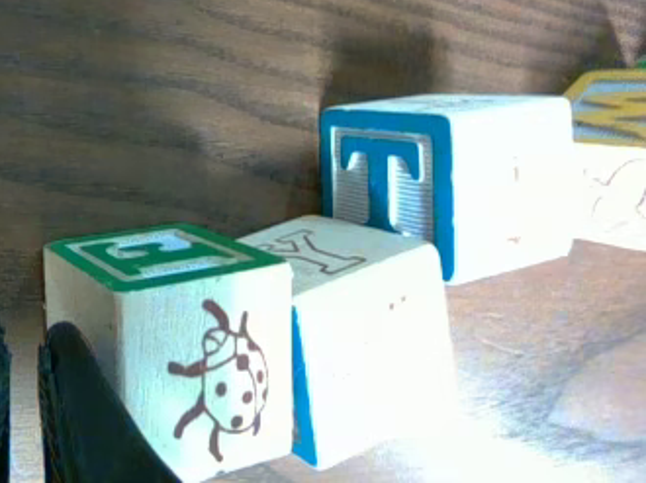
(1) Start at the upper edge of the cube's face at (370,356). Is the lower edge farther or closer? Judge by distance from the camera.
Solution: farther
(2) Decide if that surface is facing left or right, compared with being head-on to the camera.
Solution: right
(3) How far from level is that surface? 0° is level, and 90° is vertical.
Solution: 2 degrees
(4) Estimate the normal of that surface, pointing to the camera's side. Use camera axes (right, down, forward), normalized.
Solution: x=0.69, y=0.17, z=-0.71
